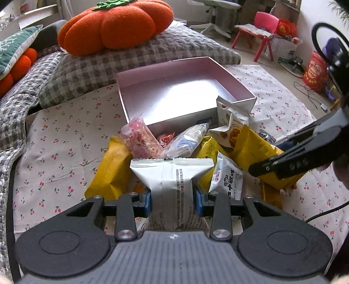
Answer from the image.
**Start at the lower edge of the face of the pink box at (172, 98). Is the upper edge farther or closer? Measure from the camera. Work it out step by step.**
Normal (right, down, forward): (0.02, -0.58, -0.82)
Result: farther

